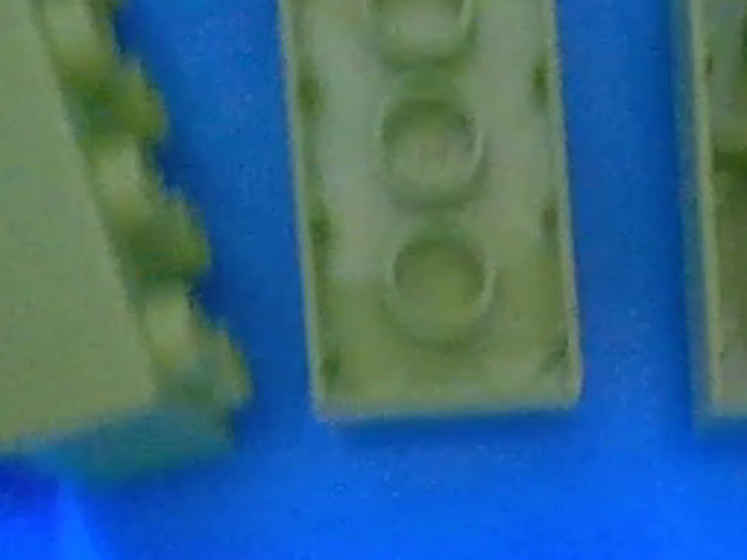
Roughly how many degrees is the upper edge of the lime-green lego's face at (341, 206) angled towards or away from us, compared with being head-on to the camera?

17° away

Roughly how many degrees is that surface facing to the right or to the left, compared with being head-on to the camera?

9° left

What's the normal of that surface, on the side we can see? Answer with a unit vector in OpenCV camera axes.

x=-0.13, y=-0.24, z=-0.96

